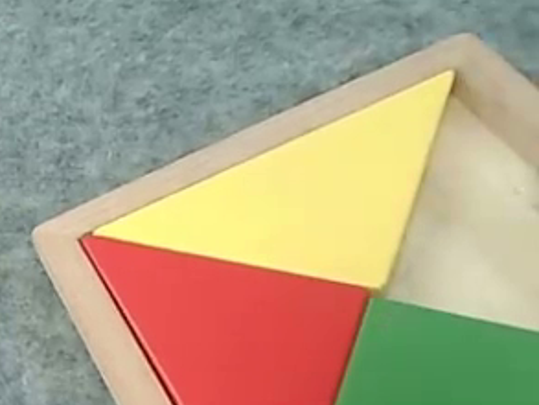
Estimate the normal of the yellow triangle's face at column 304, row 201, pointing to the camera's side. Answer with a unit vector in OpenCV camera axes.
[0.01, -0.66, -0.75]
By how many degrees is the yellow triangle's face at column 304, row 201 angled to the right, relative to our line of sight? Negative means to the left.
3
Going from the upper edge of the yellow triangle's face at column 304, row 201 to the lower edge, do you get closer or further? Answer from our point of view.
closer
